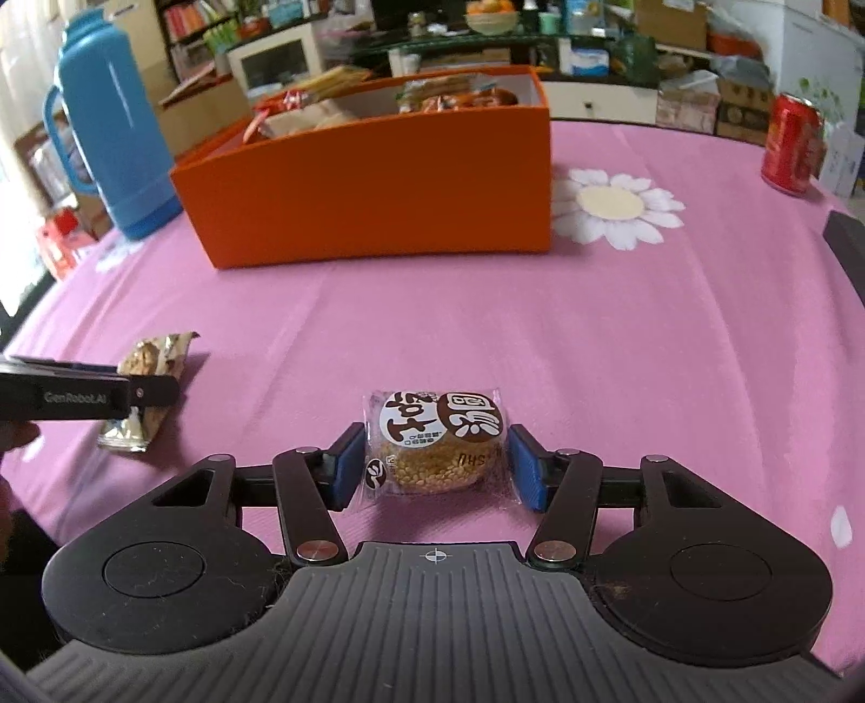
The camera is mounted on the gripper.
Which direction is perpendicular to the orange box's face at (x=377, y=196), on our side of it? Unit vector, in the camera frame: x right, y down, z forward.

x=-0.16, y=0.75, z=-0.64

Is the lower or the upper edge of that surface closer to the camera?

Upper.

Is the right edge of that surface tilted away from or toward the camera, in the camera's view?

Toward.

